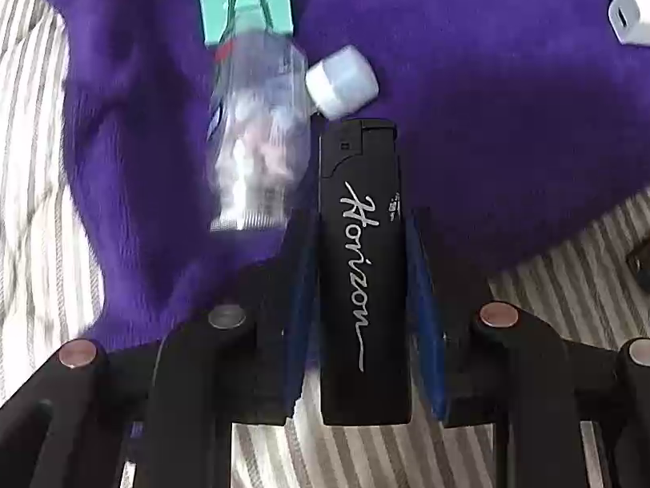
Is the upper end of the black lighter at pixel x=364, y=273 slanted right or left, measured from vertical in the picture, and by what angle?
Left by 1°.
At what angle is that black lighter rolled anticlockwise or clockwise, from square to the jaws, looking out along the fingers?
Anticlockwise by 1°.
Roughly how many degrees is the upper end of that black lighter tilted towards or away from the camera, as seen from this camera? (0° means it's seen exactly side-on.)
Away from the camera by 6°.
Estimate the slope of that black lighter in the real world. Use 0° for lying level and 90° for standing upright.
7°.
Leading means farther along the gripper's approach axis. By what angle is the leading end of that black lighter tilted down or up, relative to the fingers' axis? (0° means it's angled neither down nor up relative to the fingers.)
Up by 48°.
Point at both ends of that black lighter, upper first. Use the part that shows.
x=362, y=120 and x=367, y=425
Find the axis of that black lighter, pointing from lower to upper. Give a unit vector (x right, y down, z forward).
[0.01, -0.99, 0.16]
